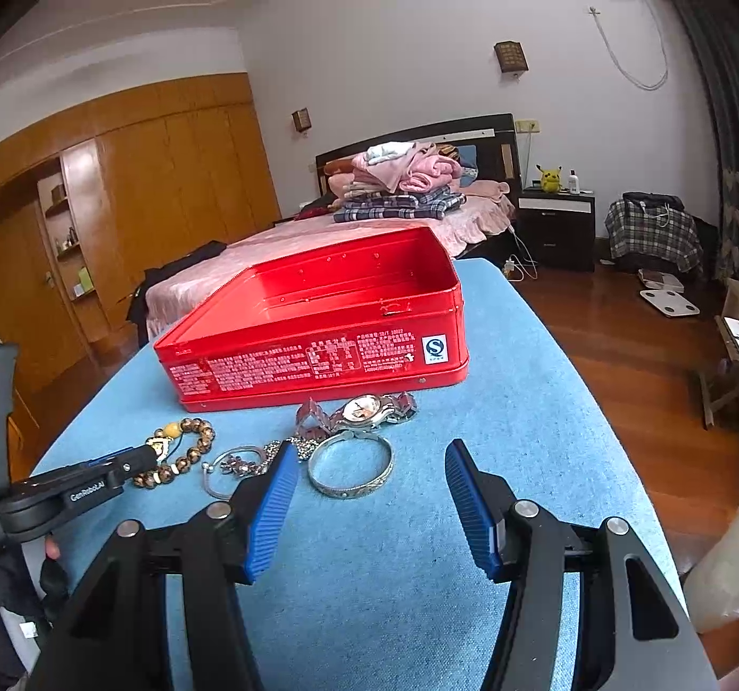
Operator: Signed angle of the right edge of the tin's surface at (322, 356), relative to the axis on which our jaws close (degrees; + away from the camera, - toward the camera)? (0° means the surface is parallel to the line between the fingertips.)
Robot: -4
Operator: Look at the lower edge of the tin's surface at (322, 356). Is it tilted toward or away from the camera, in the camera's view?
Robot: Away from the camera.
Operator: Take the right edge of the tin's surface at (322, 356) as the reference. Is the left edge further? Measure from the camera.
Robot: Yes.
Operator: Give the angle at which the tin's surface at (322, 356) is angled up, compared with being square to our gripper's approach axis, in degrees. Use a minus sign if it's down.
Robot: -17
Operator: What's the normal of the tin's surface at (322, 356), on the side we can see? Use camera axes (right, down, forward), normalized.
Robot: (-0.08, 0.48, -0.87)
